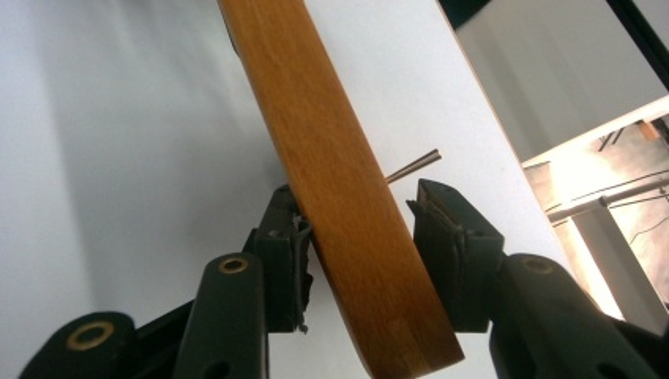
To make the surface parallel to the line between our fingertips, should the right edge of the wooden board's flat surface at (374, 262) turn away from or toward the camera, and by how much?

0 degrees

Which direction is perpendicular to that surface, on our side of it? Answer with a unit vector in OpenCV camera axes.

x=0.02, y=-0.28, z=-0.96

